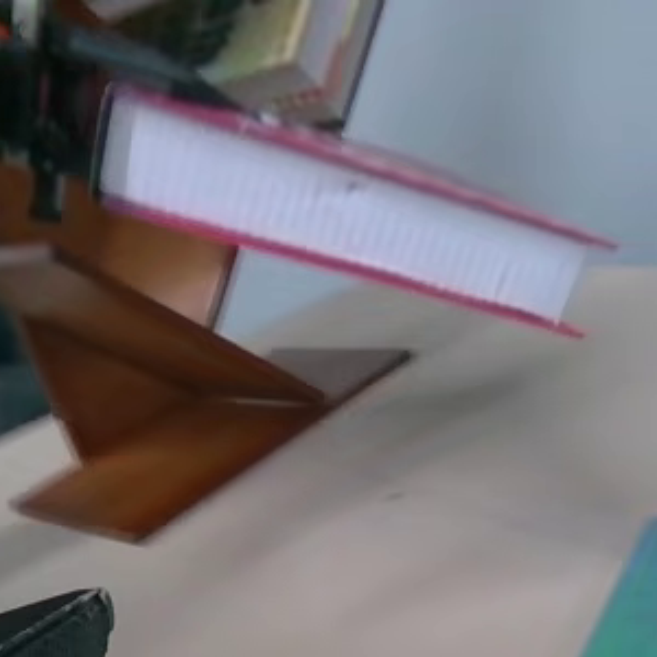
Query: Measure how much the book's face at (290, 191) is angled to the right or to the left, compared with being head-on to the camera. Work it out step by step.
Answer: Normal (right, down, forward): x=-0.04, y=0.16, z=-0.99
Result: 5 degrees left
